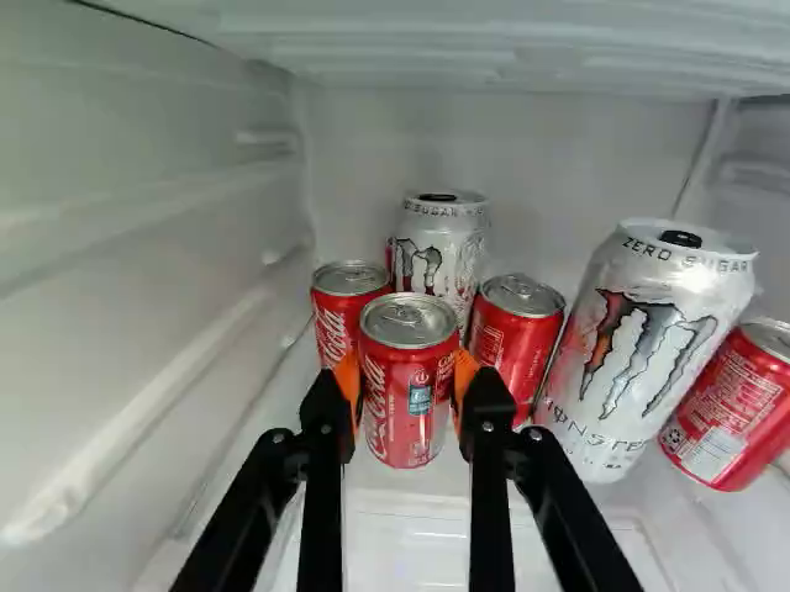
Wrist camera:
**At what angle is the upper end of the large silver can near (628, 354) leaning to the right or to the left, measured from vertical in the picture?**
27 deg to the right

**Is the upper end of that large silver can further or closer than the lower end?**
closer

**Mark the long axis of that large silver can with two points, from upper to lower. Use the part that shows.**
(692, 223) and (568, 470)

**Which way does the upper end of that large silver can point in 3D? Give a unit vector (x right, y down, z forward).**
(0.06, -0.91, -0.41)

